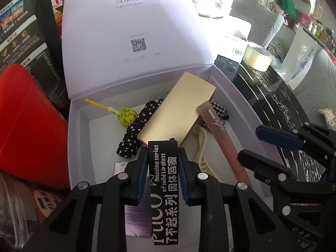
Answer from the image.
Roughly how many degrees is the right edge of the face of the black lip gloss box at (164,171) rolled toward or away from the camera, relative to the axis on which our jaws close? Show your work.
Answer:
Normal (right, down, forward): [0.03, -0.13, -0.99]
Line between the fingertips: [1.00, 0.00, 0.06]
Result: 2° toward
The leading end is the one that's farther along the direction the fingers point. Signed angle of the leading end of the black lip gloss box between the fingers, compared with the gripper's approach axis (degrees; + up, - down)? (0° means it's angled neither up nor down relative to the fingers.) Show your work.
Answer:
Ends: upper (162,140); lower (166,244)
Axis, lower to upper (right, down, forward): [-0.04, -0.98, 0.17]
Fingers: [-0.06, -0.33, 0.94]
Result: 61
